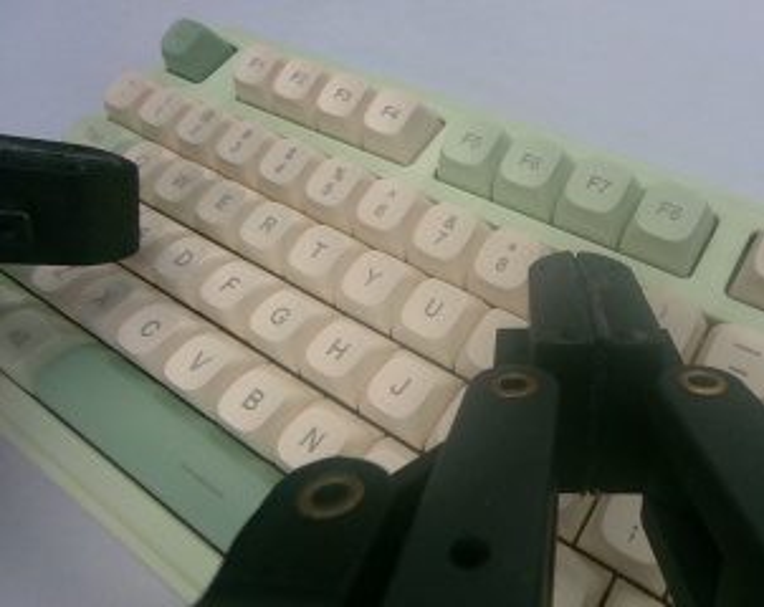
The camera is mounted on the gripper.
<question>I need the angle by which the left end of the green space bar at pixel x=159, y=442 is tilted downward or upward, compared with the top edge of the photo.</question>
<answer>38 degrees up.</answer>
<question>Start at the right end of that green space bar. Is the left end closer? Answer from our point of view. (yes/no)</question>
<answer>No.</answer>
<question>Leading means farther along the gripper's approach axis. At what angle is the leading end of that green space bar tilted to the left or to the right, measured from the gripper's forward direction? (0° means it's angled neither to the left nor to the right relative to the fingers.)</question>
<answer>61 degrees left.</answer>
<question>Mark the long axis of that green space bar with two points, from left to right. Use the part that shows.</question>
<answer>x=53, y=358 and x=254, y=516</answer>
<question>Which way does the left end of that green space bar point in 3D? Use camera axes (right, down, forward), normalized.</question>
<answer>(-0.72, -0.38, 0.58)</answer>
